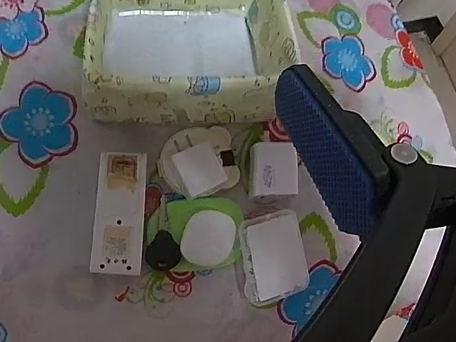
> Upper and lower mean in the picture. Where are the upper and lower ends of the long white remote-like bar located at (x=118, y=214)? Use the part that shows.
(x=125, y=152) and (x=111, y=275)
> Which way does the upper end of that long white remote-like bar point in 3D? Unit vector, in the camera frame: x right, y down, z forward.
[-0.04, -0.97, 0.23]
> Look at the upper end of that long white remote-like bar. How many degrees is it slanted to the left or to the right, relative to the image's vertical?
6 deg right
